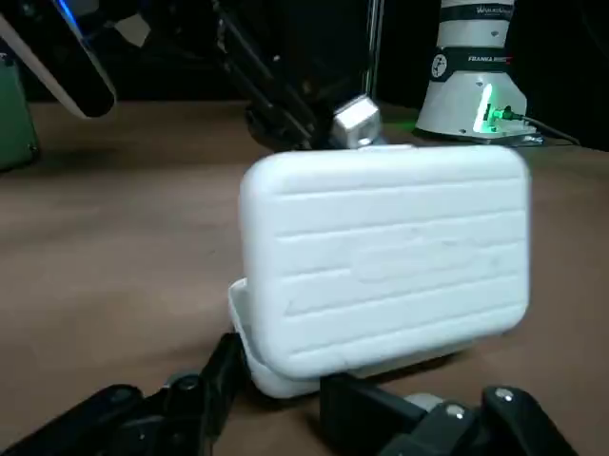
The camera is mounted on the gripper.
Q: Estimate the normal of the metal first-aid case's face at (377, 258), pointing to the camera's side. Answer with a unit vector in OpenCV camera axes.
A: (0.27, 0.09, -0.96)
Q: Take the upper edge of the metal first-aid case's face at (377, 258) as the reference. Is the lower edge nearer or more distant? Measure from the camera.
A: more distant
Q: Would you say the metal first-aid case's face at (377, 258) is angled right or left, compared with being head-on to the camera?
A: right
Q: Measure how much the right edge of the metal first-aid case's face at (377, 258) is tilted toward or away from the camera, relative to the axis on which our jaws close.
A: 17° away
